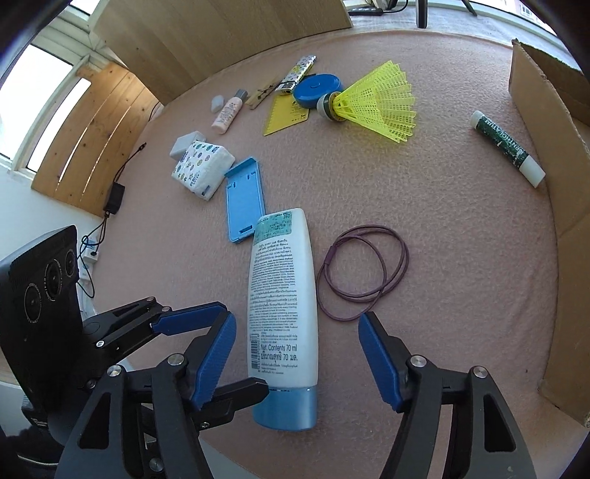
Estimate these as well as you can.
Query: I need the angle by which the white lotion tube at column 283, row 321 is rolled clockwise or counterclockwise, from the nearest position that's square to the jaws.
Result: 5 deg counterclockwise
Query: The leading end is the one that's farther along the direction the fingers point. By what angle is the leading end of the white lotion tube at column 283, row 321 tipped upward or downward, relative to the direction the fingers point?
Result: 55 deg upward
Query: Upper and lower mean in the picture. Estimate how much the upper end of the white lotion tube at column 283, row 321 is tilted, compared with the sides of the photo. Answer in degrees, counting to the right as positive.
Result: -4
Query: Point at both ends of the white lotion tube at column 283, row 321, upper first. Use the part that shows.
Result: column 278, row 209 and column 292, row 430
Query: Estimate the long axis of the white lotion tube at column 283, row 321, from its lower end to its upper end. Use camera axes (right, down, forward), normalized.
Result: x=-0.07, y=-0.91, z=0.41
